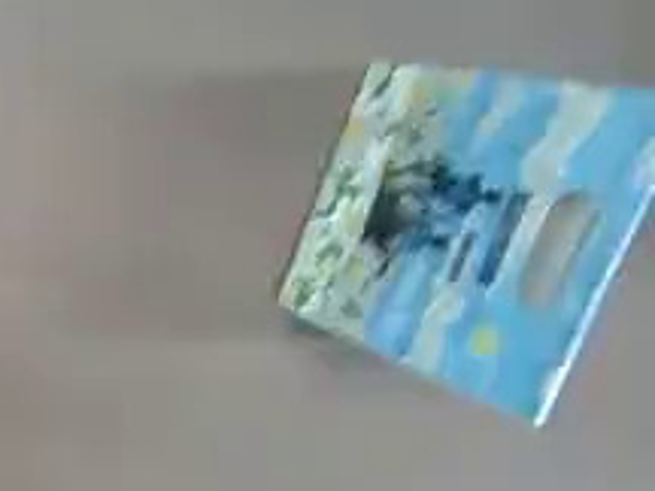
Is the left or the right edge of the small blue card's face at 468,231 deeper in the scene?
Left.

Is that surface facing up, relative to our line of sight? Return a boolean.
True

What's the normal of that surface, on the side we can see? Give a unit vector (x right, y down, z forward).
(-0.76, -0.23, -0.61)

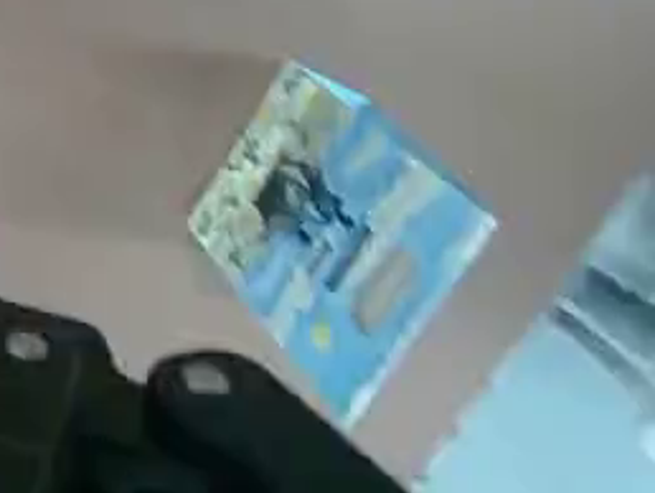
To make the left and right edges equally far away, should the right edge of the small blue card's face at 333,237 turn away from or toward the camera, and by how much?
Turn it away from the camera by 43 degrees.

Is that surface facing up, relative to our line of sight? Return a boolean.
True

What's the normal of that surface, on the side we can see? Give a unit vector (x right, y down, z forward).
(-0.66, -0.23, -0.71)

